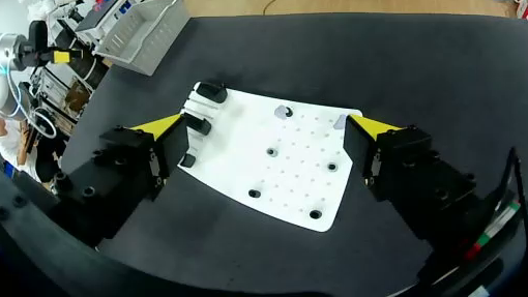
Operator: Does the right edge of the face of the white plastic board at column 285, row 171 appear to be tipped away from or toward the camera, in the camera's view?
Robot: toward the camera
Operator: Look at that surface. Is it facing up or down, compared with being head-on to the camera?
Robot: up
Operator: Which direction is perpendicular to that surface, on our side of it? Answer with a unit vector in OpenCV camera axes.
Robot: [-0.41, -0.25, -0.88]
